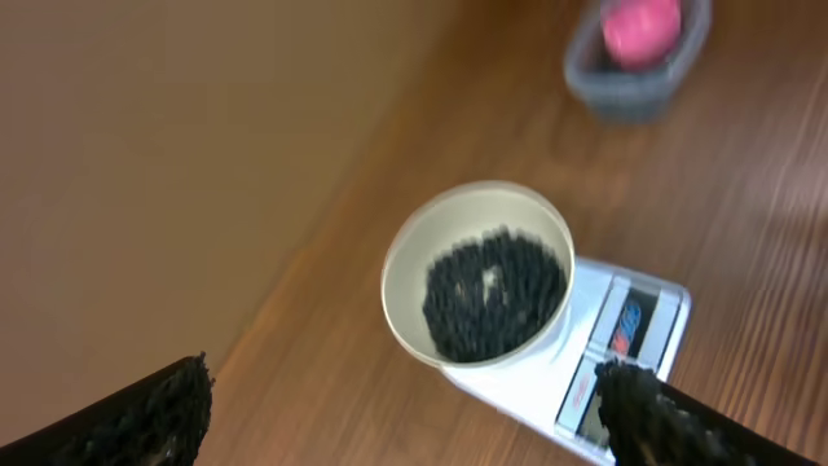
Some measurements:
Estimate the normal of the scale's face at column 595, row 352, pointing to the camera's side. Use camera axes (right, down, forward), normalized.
(-0.37, -0.47, -0.80)

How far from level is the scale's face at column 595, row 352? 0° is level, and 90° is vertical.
5 degrees

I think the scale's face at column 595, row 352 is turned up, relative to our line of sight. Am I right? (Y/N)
Y

